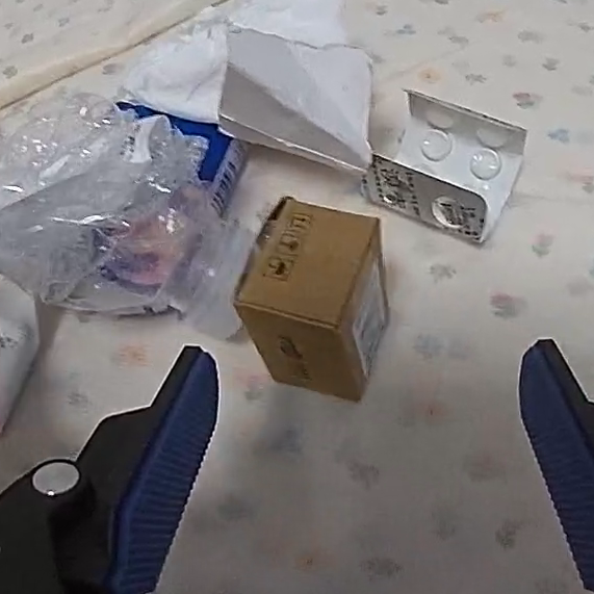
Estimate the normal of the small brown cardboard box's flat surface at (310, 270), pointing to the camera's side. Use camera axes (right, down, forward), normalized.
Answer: (-0.17, -0.45, -0.87)
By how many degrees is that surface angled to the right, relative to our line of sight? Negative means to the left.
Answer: -10
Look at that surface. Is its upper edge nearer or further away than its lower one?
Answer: Further away
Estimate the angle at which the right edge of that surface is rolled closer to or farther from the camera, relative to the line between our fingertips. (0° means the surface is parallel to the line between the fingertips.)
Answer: 5° closer
